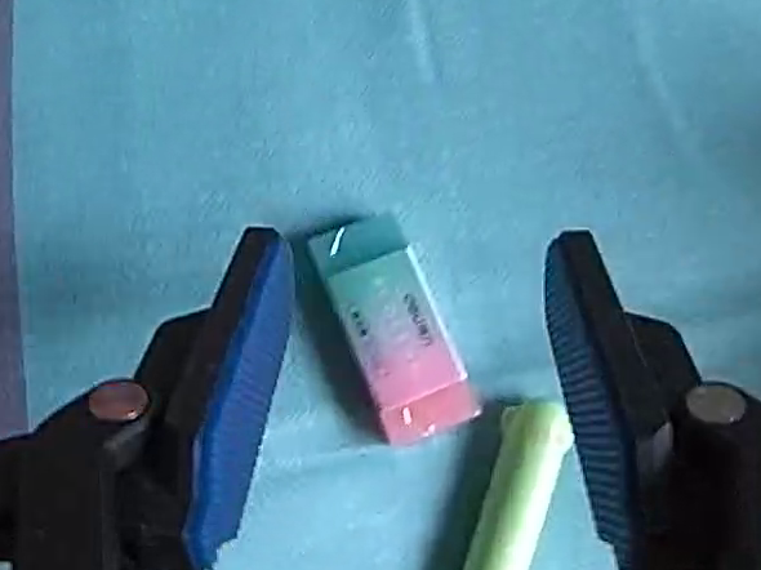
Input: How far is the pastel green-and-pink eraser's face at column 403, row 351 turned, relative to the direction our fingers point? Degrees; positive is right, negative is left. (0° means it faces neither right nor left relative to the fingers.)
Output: 11
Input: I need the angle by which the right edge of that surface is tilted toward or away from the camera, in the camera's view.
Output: Away from the camera by 8 deg.
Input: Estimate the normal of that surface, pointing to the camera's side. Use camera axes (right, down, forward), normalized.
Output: [0.11, -0.10, -0.99]
